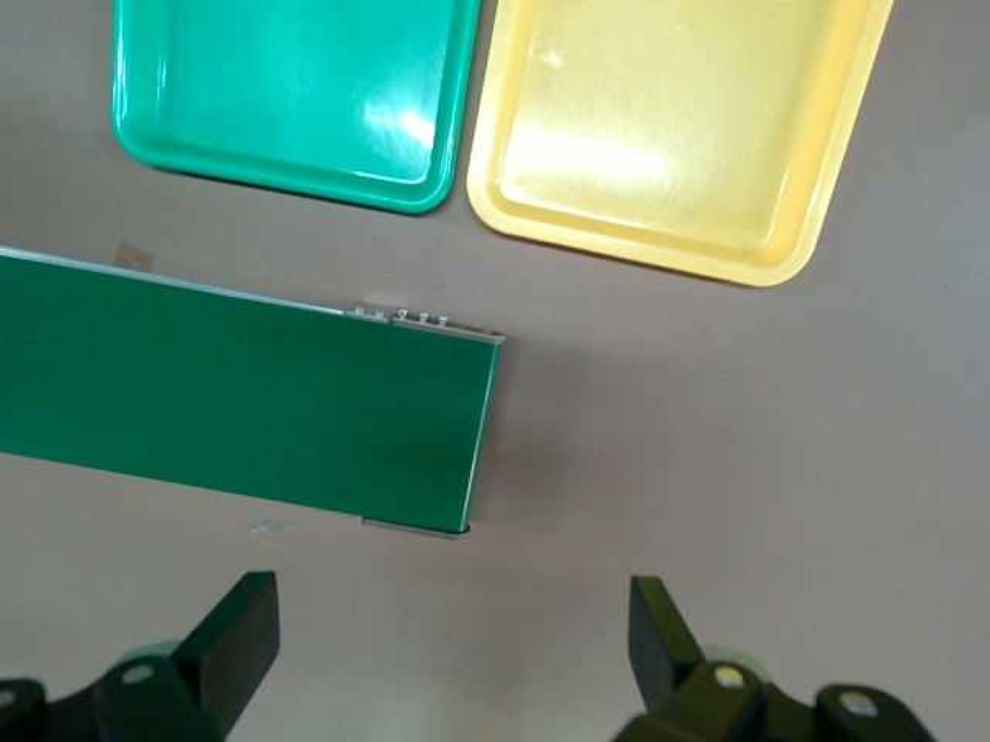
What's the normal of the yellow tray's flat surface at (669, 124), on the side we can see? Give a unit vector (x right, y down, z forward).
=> x=-0.02, y=0.23, z=-0.97
